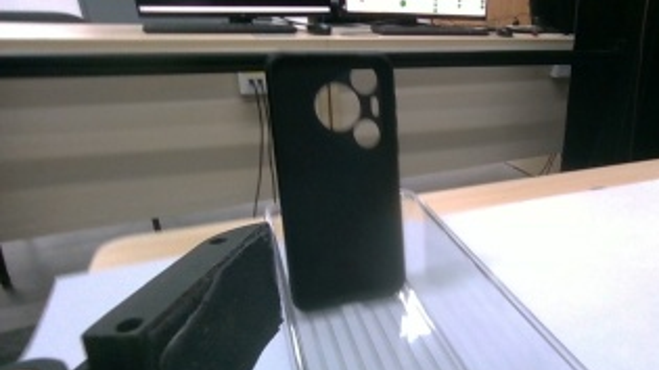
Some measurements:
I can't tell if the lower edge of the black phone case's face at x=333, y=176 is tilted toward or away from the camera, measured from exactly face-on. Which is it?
away from the camera

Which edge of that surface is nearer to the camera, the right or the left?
the left edge

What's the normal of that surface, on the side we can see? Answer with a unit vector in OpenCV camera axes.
x=0.14, y=0.17, z=-0.97

